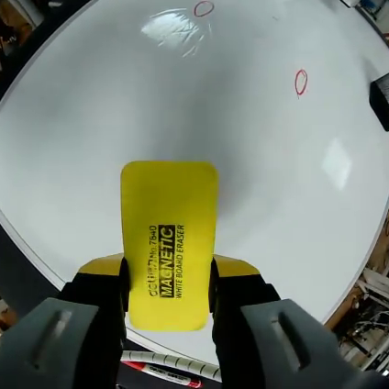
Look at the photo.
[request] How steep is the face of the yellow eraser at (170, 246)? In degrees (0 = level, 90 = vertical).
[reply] 1°.
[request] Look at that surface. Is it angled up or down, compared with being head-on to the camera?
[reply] Down.
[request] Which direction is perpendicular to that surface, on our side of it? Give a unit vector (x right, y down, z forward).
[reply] [0.11, 0.08, -0.99]
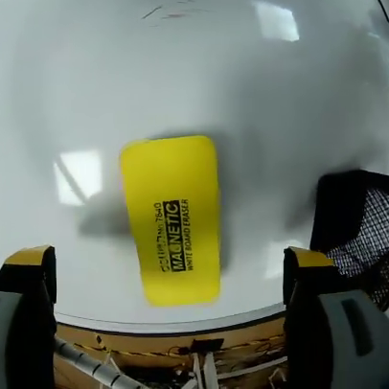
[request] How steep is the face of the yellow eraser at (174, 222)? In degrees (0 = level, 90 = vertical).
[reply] 2°.
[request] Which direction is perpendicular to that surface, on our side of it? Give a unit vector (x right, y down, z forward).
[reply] [0.09, 0.24, -0.97]
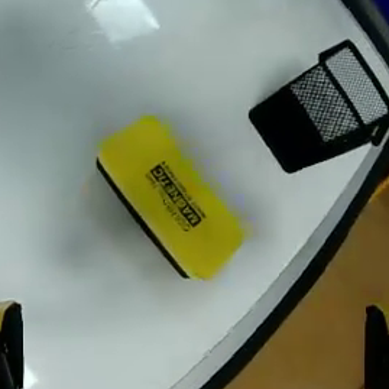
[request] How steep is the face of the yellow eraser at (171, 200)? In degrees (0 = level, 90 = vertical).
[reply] 1°.
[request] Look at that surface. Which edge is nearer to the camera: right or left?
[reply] Left.
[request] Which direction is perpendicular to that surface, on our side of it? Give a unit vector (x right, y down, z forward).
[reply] [0.41, -0.21, -0.89]
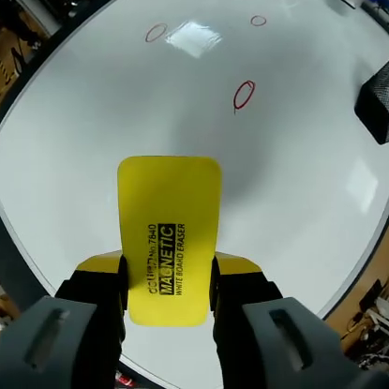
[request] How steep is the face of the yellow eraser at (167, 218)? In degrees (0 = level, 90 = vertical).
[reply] 14°.
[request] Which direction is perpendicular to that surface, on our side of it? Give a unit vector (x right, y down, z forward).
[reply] [0.20, 0.01, -0.98]
